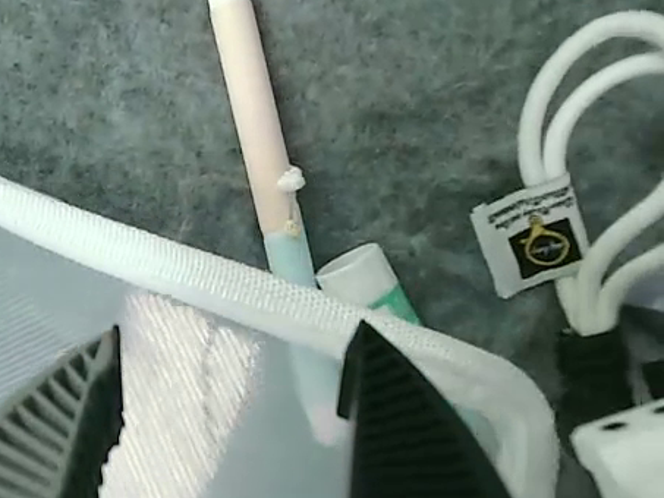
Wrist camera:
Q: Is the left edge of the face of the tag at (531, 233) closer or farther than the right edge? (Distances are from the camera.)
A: Closer.
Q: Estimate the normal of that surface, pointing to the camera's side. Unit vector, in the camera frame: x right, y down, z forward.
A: (0.13, 0.07, -0.99)
